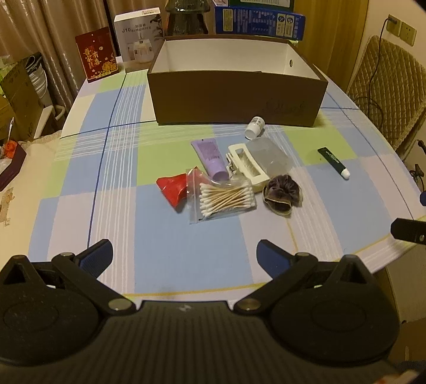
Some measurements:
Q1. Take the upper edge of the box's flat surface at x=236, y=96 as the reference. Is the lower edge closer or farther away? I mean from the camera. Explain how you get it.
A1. Normal (right, down, forward): [0.02, 0.84, -0.54]
Result: farther away

